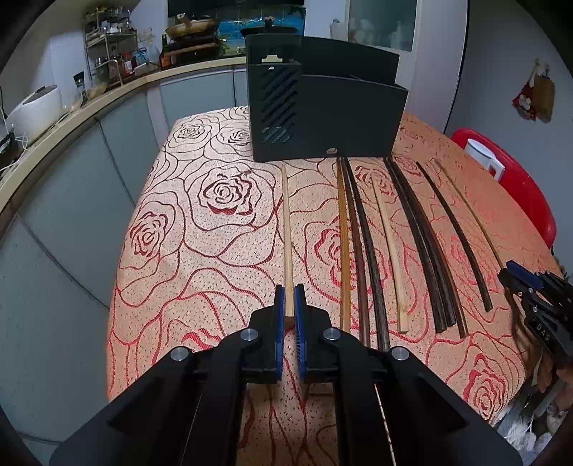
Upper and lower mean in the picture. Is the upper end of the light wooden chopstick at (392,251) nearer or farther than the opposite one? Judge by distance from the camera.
farther
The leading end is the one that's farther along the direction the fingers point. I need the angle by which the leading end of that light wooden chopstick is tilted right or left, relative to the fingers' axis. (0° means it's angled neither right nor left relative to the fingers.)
9 deg right
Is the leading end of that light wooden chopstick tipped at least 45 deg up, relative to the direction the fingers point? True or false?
false
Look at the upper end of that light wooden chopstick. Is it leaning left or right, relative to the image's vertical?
left
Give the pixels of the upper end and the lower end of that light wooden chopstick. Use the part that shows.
(370,171) and (405,332)
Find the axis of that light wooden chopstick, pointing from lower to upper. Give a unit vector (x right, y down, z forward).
(0.12, -0.73, 0.67)
